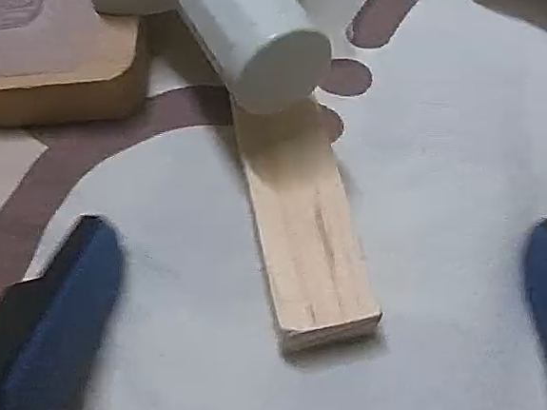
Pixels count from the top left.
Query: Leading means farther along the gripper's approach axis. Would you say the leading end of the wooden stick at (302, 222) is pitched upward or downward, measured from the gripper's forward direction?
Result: Upward.
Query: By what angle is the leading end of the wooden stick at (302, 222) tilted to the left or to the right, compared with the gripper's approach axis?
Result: 18° to the left.
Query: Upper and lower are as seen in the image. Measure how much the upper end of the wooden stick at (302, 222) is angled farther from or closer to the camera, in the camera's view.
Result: 24° farther from the camera.
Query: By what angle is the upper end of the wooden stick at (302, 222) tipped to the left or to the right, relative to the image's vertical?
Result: 15° to the left.
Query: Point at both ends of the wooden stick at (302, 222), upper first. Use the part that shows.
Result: (270, 99) and (336, 343)
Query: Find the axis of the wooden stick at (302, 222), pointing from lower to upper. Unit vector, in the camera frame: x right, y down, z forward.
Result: x=-0.21, y=-0.88, z=0.43
